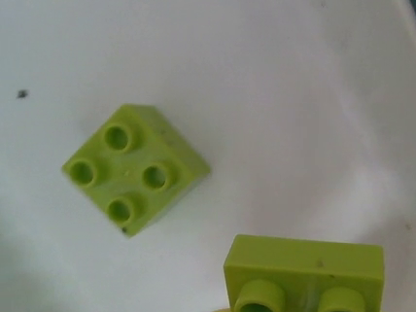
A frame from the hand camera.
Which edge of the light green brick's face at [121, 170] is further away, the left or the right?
The left edge.
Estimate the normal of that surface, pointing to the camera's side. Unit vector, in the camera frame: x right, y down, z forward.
x=-0.28, y=0.11, z=-0.95
